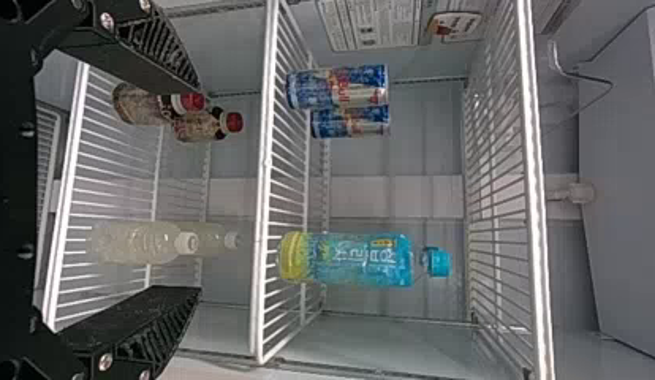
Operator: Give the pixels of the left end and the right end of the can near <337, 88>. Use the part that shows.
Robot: <286, 91> and <388, 85>
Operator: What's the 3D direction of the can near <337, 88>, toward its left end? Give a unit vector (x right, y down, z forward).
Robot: (-0.97, -0.02, 0.23)
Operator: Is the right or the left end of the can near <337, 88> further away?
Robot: The left end
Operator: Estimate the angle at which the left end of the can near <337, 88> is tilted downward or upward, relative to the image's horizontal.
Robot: 3 degrees downward
